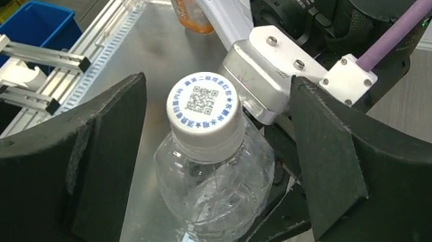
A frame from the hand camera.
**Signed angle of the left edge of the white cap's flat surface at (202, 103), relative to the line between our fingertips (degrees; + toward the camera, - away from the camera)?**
-5

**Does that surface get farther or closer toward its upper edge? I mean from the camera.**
Farther.

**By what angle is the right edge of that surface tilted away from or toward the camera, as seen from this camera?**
9 deg toward the camera.

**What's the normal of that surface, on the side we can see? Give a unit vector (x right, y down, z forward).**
(-0.11, -0.41, -0.90)

